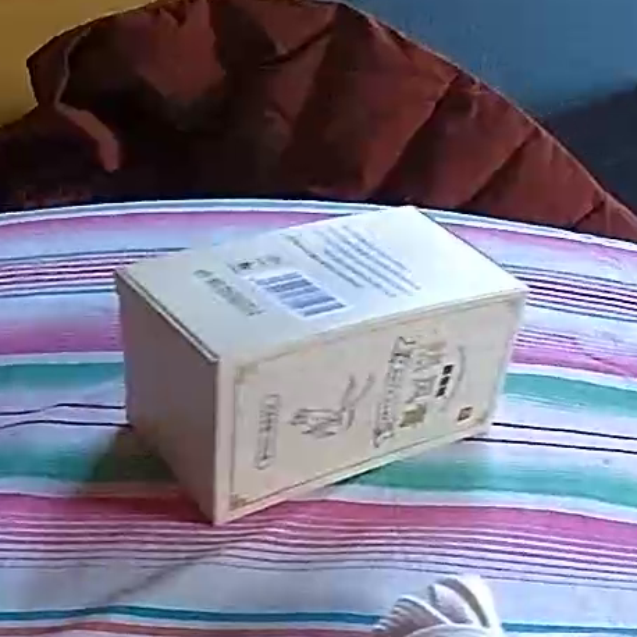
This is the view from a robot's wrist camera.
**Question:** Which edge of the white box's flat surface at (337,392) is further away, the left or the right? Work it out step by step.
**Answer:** Normal (right, down, forward): x=0.56, y=0.47, z=-0.68
Result: Right

